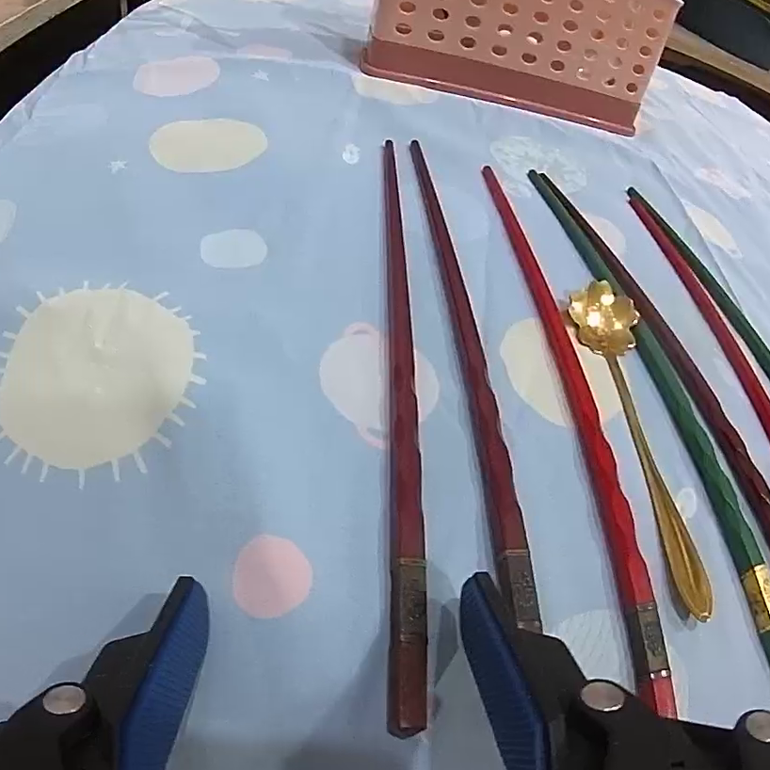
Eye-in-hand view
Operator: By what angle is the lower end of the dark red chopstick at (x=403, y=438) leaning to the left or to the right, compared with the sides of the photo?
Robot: 2 degrees right
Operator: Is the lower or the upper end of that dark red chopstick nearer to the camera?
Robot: lower
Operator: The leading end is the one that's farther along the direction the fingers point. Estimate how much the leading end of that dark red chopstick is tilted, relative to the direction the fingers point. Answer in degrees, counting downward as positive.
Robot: -41
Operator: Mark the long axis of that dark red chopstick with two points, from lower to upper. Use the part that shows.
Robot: (x=406, y=736) and (x=387, y=140)
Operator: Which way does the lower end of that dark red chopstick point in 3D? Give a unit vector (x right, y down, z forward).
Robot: (0.01, 0.78, -0.63)
